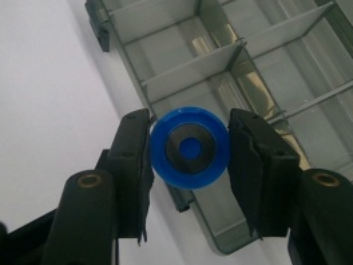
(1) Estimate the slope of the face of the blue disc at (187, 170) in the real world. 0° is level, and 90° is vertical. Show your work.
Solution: Normal (right, down, forward): (0.03, 0.13, -0.99)
Up: (0.05, -0.16, -0.99)
Result: 17 degrees
